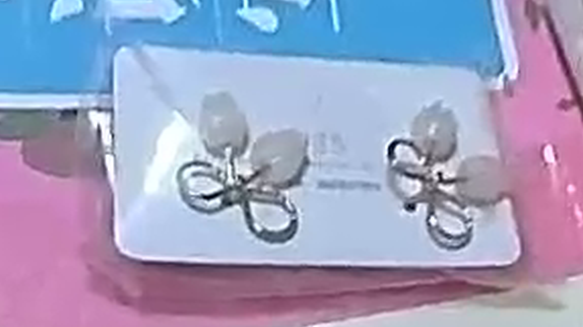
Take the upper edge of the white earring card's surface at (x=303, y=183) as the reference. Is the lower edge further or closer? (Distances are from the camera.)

Closer.

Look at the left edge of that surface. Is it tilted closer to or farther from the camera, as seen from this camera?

Closer.

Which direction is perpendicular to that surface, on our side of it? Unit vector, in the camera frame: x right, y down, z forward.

[0.23, -0.38, -0.90]

